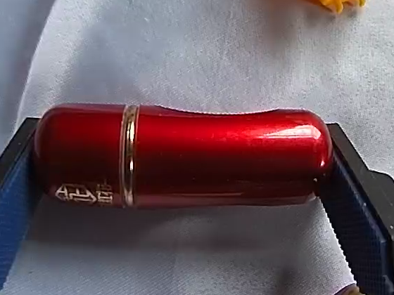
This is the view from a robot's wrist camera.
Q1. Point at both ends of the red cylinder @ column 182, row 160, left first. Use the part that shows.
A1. column 33, row 151 and column 331, row 156

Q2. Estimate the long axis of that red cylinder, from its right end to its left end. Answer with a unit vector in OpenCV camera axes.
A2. [-1.00, -0.01, -0.05]

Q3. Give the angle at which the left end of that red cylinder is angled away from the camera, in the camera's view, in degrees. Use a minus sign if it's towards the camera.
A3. -1

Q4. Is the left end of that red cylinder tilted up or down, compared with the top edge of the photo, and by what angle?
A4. up by 1°

